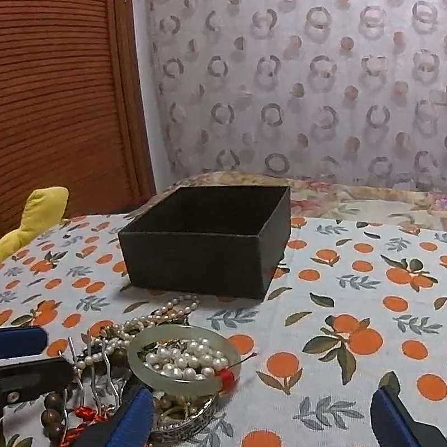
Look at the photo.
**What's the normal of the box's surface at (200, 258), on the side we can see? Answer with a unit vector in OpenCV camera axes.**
[-0.33, 0.41, -0.85]

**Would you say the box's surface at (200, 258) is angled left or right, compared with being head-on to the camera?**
Left

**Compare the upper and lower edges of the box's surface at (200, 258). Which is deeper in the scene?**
Lower

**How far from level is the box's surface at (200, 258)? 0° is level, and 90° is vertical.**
89 deg

